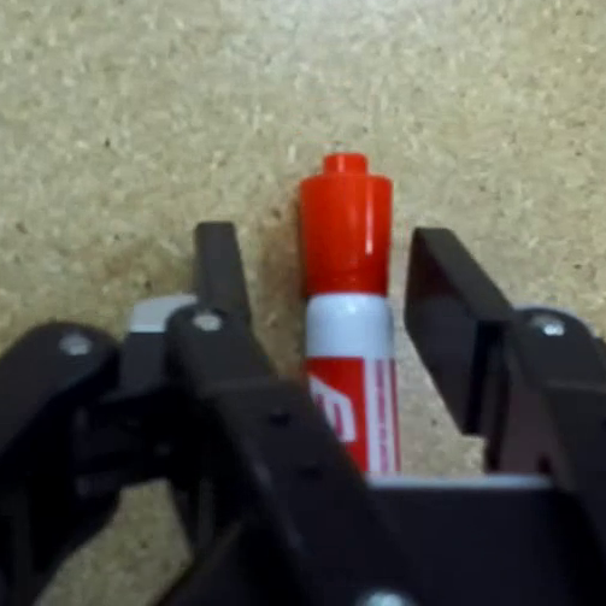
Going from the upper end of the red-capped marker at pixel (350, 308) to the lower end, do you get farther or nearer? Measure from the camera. nearer
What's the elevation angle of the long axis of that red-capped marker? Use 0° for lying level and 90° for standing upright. 4 degrees
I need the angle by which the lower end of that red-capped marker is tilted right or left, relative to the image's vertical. right by 4 degrees
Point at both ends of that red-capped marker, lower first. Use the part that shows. (362, 473) and (340, 153)
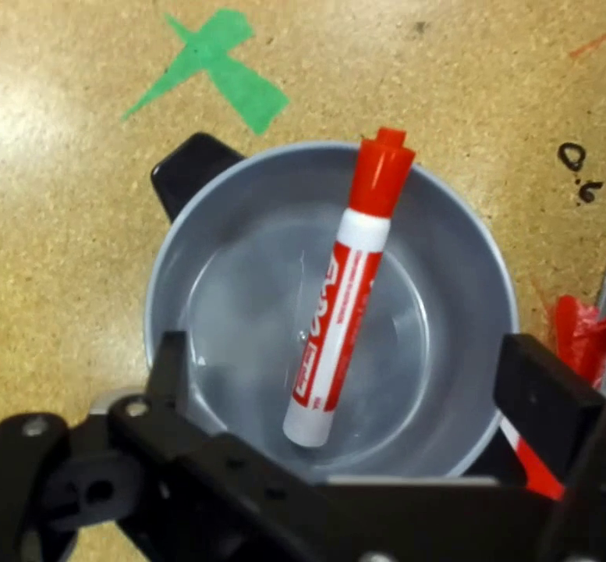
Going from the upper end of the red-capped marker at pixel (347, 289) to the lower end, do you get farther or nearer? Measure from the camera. farther
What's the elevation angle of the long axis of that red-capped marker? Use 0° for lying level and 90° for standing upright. 30 degrees
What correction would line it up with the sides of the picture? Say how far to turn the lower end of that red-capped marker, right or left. turn it right by 17 degrees
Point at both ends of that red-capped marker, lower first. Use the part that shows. (300, 446) and (395, 129)
